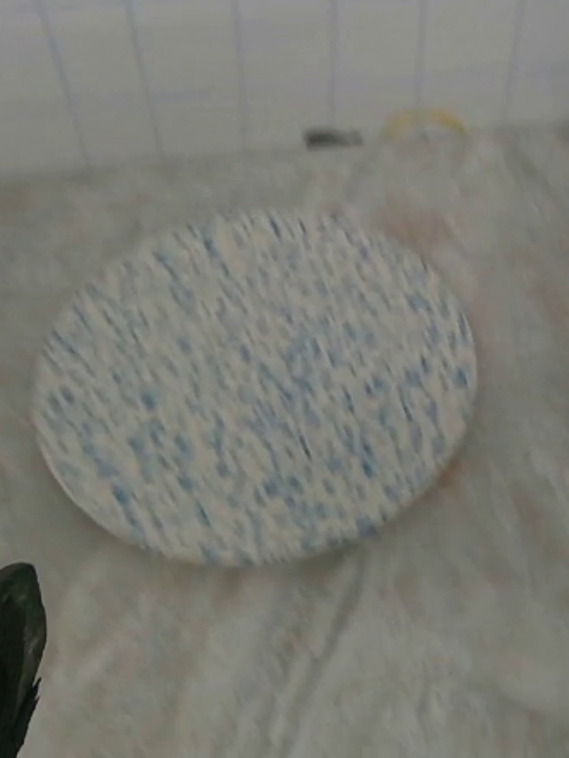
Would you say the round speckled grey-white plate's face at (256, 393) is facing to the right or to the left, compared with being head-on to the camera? To the left.
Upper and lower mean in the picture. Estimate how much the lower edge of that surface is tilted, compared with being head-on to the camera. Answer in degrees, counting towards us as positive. 36
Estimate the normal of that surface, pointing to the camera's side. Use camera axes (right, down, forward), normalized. x=-0.09, y=-0.60, z=-0.79
